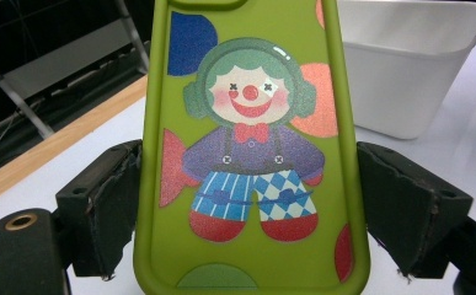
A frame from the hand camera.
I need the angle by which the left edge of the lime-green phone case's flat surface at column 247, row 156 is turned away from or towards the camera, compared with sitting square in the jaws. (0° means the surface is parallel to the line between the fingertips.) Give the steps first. Normal (right, down, forward): x=0.05, y=-0.25, z=-0.97
Line between the fingertips: x=1.00, y=0.00, z=0.06
Result: 0°
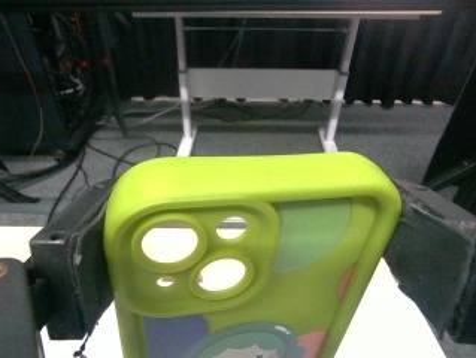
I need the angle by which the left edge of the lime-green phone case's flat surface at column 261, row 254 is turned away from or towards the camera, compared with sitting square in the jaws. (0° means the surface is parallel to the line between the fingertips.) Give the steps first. Normal (right, down, forward): x=0.21, y=0.47, z=-0.86
Line between the fingertips: x=1.00, y=0.01, z=0.06
Result: towards the camera by 9°
